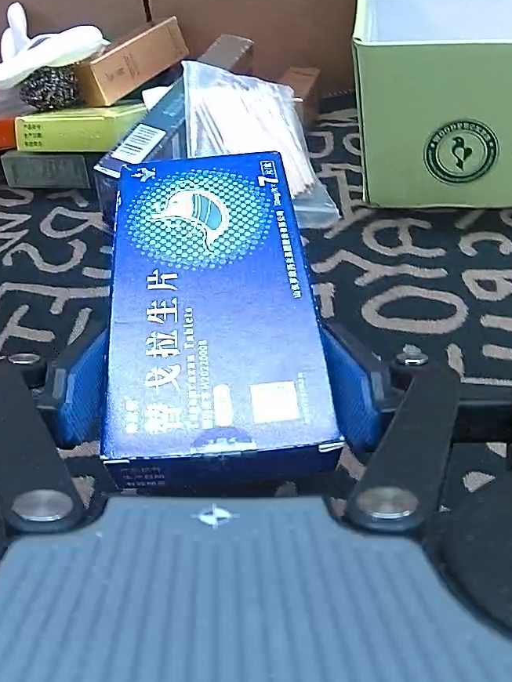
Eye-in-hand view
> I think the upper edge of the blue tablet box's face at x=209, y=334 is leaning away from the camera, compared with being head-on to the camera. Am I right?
yep
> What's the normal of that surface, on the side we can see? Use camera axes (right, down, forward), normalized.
[-0.03, -0.57, -0.82]
